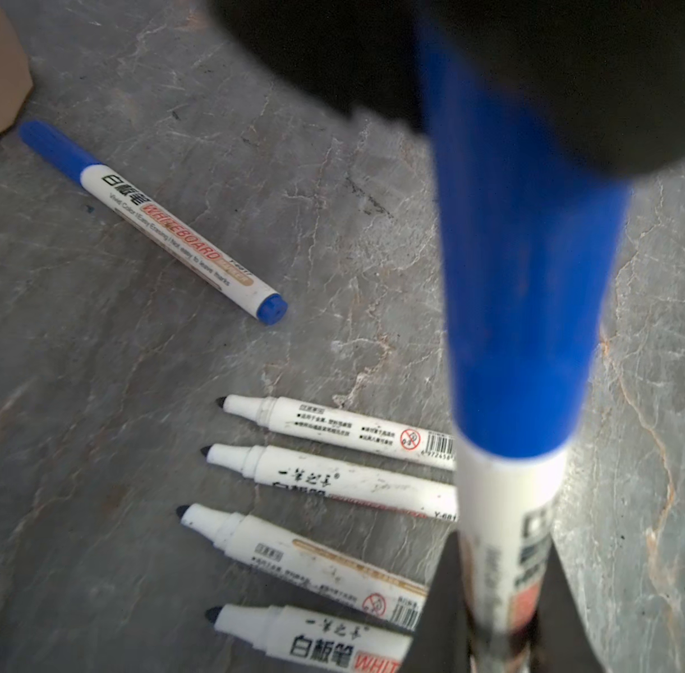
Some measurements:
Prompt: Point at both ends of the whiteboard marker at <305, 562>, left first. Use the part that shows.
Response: <176, 510> and <421, 609>

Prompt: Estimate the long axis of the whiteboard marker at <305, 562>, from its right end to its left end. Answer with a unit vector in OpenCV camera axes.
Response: (-0.88, -0.40, 0.26)

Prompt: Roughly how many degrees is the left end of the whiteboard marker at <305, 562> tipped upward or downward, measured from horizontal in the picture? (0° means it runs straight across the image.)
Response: up by 22°

